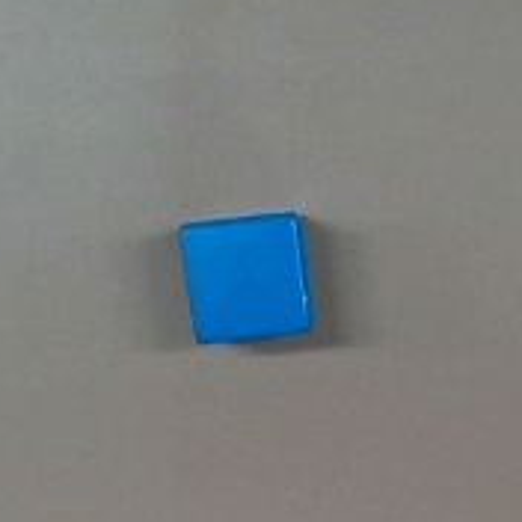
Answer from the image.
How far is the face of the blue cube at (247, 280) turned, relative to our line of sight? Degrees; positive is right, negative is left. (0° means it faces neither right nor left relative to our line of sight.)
-6
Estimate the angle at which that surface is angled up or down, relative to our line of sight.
3 deg down.
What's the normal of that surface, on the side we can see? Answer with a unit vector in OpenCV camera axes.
x=-0.09, y=0.03, z=-1.00
